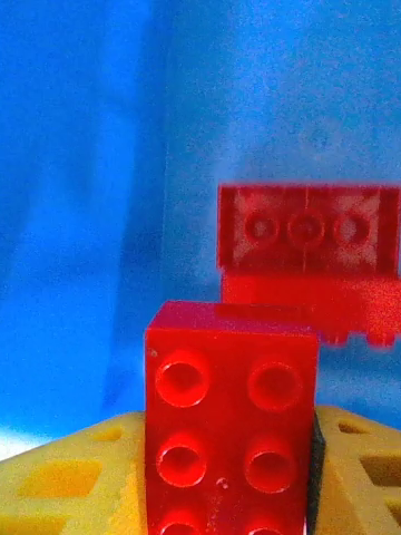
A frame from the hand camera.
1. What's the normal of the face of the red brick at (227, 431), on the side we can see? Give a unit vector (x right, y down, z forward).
x=-0.08, y=0.08, z=-0.99
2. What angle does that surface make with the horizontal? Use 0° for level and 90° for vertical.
9°
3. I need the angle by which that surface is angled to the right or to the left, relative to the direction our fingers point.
left by 1°
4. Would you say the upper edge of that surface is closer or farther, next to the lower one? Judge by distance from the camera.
closer
